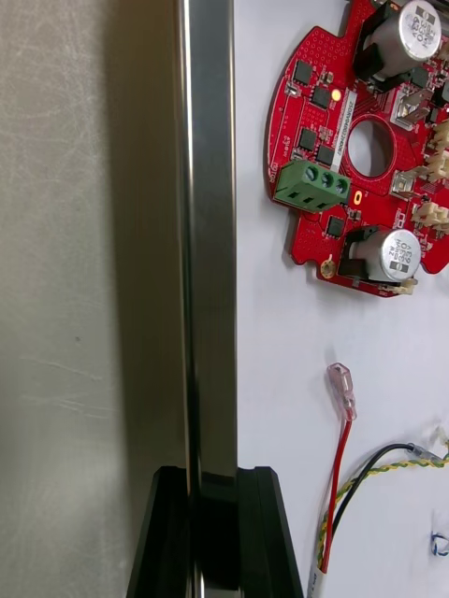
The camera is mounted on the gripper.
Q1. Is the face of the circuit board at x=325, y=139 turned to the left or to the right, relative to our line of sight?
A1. To the right.

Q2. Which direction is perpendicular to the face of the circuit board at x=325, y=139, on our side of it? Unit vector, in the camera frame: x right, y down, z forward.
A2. x=0.34, y=0.13, z=-0.93

